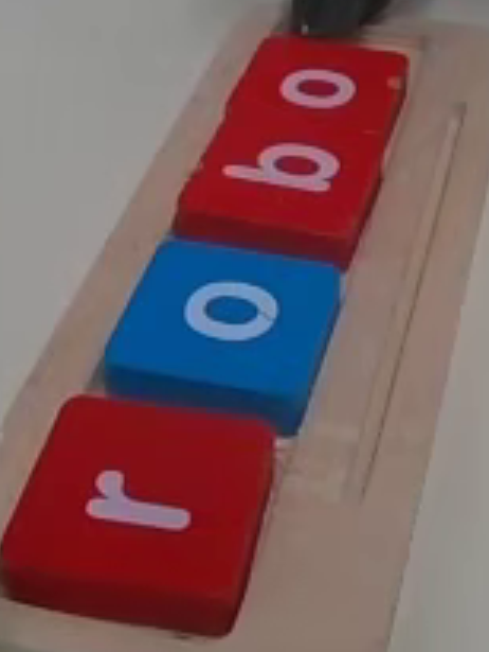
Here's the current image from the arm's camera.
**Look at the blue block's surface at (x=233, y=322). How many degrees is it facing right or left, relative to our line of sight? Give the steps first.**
Normal (right, down, forward): (0.01, -0.74, -0.67)
Result: 0 degrees

